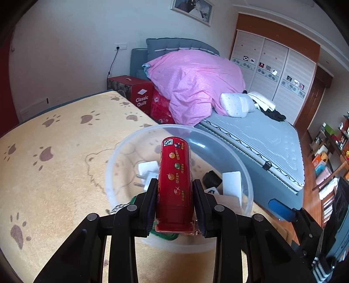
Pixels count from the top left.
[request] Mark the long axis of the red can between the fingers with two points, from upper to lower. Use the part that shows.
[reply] x=176, y=136 and x=175, y=232
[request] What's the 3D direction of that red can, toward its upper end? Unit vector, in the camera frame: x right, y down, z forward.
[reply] x=0.01, y=-0.77, z=0.64
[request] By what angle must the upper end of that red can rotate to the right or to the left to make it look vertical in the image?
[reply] turn it 1 degree left
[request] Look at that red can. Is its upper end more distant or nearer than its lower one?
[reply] more distant
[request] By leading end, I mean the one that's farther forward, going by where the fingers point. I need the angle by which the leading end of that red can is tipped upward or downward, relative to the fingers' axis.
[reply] 38 degrees up
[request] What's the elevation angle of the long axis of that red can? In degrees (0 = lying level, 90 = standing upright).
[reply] 11 degrees
